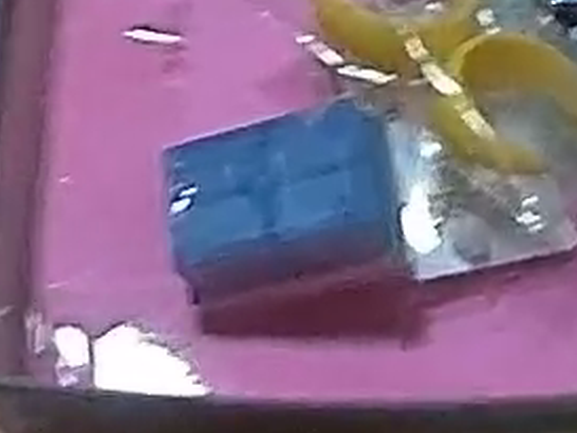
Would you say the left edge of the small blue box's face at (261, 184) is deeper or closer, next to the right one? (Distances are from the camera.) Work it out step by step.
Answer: Normal (right, down, forward): [-0.33, -0.35, -0.87]
Result: deeper
